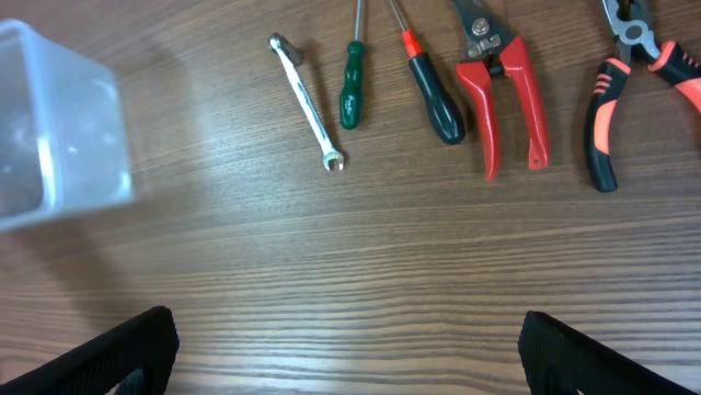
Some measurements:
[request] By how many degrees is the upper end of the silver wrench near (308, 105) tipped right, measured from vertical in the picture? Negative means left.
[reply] -24
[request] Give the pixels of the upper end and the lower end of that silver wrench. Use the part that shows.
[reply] (276, 32) and (337, 171)
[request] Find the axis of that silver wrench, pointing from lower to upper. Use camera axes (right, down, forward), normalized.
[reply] (-0.40, -0.91, -0.06)
